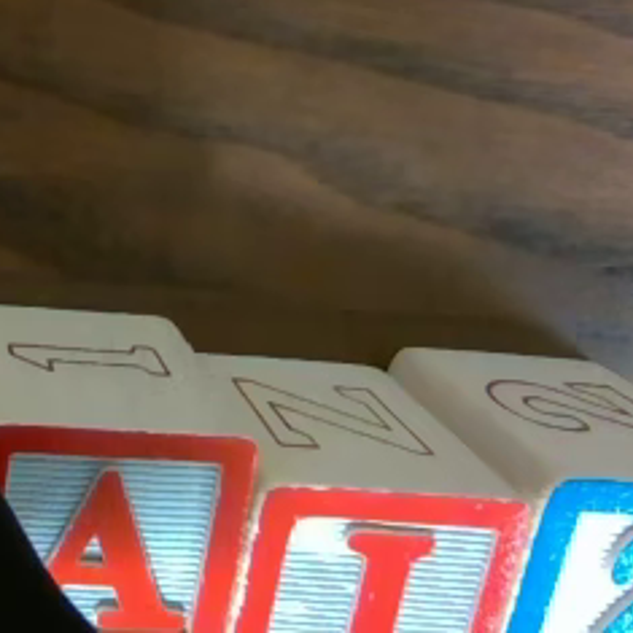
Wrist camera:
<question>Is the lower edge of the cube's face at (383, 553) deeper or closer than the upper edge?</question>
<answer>deeper</answer>
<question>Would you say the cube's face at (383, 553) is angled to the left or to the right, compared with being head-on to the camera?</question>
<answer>to the right</answer>
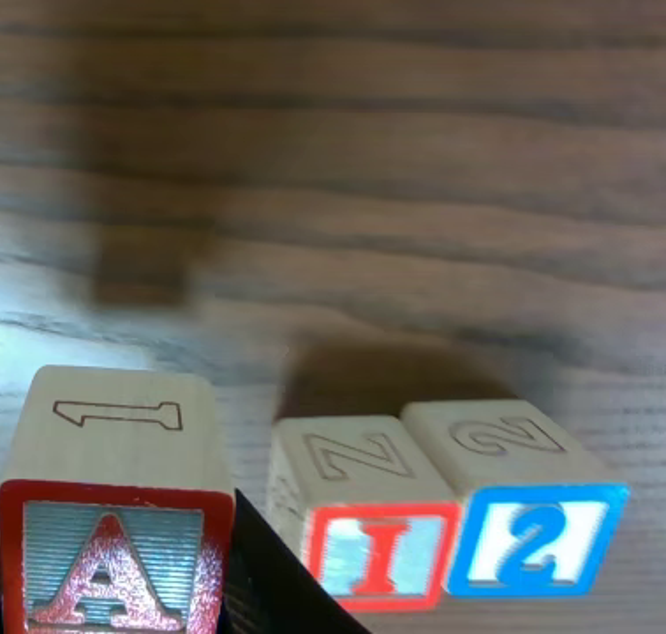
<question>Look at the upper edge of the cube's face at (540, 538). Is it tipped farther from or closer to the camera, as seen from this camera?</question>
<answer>closer to the camera</answer>
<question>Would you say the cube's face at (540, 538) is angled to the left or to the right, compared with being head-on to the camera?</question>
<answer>to the right</answer>
